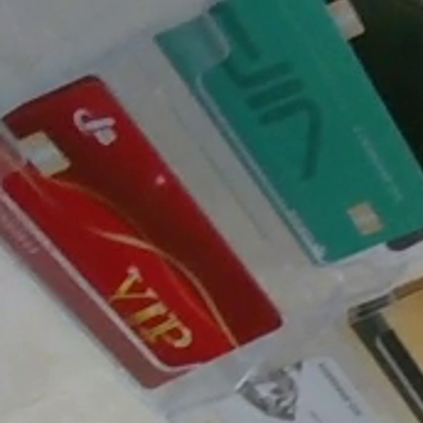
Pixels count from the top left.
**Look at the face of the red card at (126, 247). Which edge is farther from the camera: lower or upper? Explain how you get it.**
Normal (right, down, forward): x=-0.12, y=0.34, z=-0.93
Result: lower

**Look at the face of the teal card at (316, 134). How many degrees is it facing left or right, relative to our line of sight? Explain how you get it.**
Normal (right, down, forward): x=-0.23, y=0.42, z=-0.88
Result: left by 10 deg

